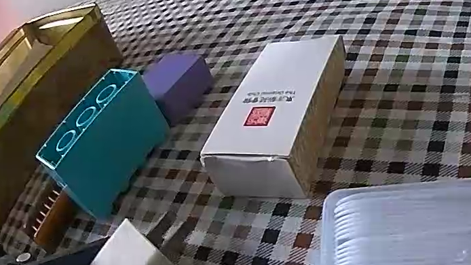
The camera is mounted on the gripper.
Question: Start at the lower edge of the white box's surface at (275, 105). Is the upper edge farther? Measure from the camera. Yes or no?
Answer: Yes.

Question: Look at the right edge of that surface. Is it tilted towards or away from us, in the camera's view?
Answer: Towards.

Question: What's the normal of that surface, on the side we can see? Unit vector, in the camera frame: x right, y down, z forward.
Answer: x=-0.40, y=-0.69, z=-0.60

